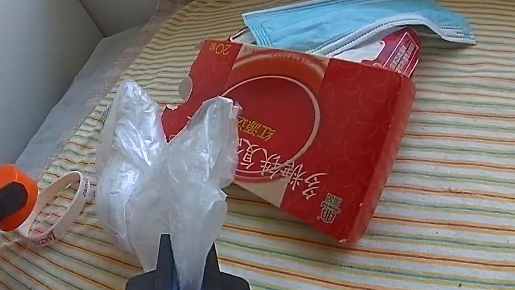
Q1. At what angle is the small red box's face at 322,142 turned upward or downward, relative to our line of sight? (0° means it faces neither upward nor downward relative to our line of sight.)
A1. 9° up

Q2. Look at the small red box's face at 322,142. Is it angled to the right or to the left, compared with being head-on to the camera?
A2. left

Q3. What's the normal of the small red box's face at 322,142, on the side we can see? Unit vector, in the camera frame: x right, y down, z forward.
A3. [-0.56, -0.13, -0.82]

